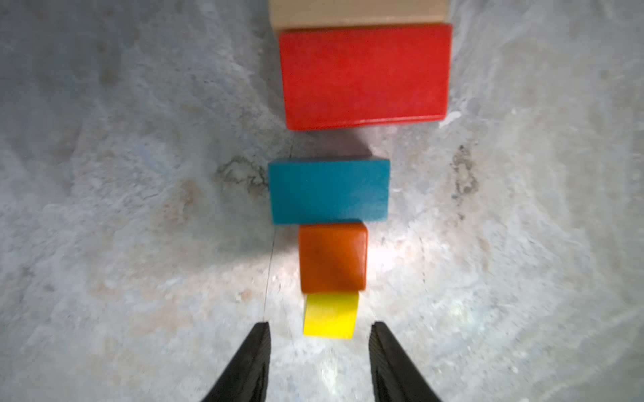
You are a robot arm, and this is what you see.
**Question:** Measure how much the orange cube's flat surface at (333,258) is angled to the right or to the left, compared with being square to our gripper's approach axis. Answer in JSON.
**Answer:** {"direction": "right", "degrees": 1}

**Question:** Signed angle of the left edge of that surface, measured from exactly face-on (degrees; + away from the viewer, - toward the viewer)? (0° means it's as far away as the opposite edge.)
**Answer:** -5

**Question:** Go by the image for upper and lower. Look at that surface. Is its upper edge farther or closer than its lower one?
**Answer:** closer

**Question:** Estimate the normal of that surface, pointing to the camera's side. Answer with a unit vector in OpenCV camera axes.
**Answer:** (0.03, 0.21, -0.98)

